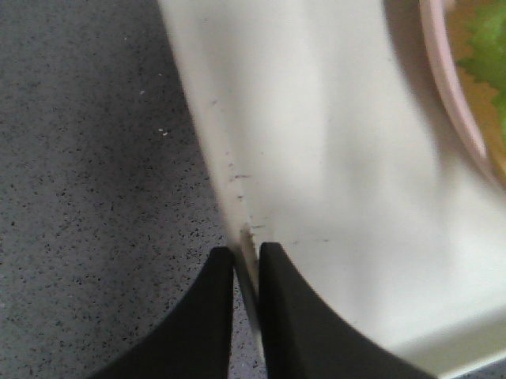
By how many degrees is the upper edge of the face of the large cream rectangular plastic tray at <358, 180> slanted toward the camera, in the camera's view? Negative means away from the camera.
4
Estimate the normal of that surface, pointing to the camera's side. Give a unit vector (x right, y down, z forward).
(0.02, 0.08, -1.00)
